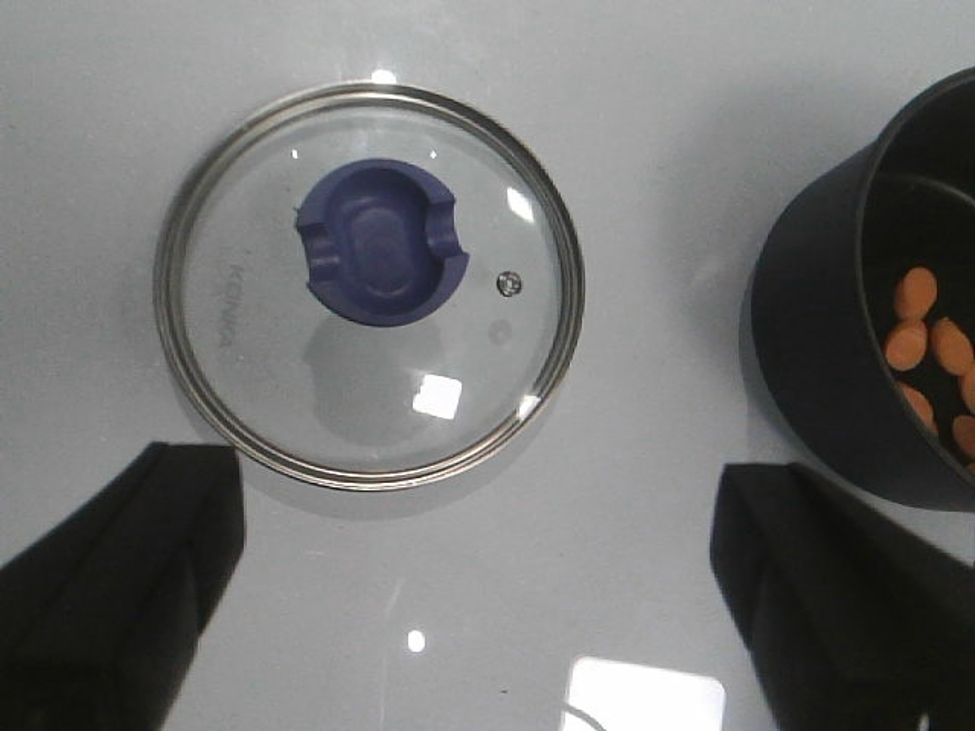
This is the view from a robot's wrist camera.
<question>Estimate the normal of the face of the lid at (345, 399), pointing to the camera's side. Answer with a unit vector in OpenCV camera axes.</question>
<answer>x=0.16, y=-0.15, z=-0.98</answer>
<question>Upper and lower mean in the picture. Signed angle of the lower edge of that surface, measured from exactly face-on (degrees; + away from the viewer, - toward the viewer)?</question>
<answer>-6</answer>
